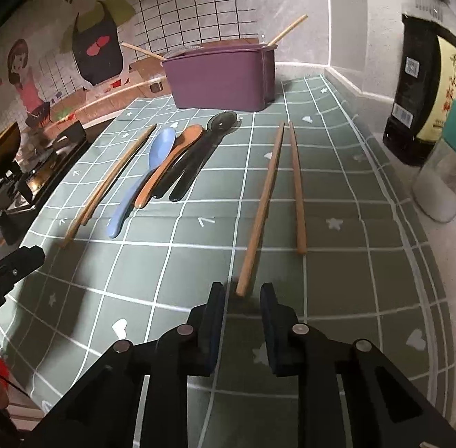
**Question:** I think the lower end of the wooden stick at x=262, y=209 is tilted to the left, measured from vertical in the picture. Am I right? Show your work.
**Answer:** Ends: lower x=239, y=296; upper x=283, y=122
Result: yes

